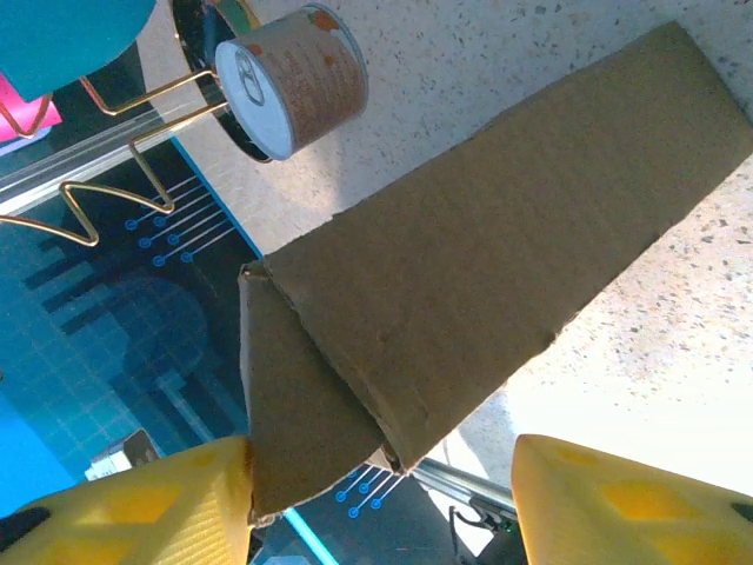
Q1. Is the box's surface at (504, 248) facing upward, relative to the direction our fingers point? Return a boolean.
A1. true

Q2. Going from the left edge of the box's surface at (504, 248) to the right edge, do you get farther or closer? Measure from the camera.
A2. farther

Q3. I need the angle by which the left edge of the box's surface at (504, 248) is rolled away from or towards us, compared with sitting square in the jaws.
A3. 19 degrees towards

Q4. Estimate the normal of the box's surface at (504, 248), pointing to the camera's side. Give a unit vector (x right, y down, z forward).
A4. x=0.31, y=-0.19, z=-0.93

